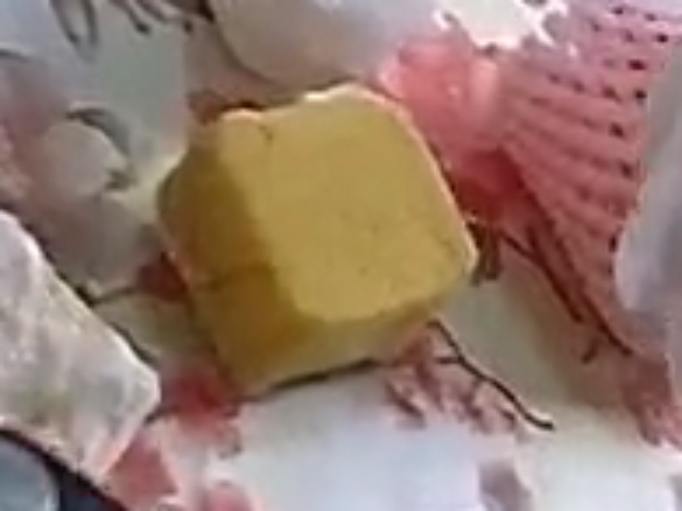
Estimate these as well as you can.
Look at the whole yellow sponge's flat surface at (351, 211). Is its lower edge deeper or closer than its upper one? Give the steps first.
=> Normal (right, down, forward): [0.65, -0.50, -0.57]
Result: closer
